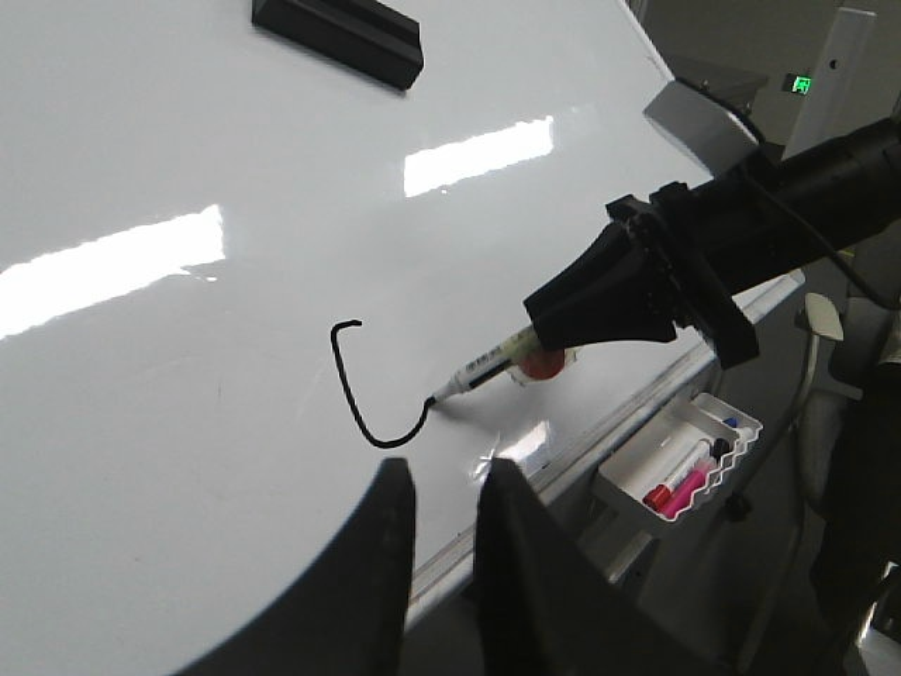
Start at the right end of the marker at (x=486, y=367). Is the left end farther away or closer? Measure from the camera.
Farther away
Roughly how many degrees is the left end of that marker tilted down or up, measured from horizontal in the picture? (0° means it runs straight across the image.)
Down by 31 degrees
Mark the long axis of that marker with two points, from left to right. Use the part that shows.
(x=434, y=398) and (x=537, y=335)
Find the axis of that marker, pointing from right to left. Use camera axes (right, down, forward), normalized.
x=-0.75, y=0.48, z=0.45
